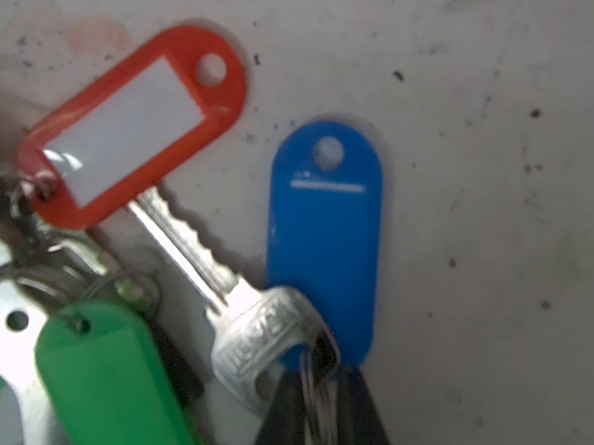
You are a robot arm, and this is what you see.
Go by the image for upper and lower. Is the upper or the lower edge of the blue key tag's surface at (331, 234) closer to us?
the upper edge

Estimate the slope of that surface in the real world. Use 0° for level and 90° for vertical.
2 deg

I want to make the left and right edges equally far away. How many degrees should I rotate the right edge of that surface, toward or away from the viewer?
turn it 1 deg away from the viewer

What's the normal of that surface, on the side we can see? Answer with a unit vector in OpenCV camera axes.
x=-0.09, y=0.25, z=-0.97

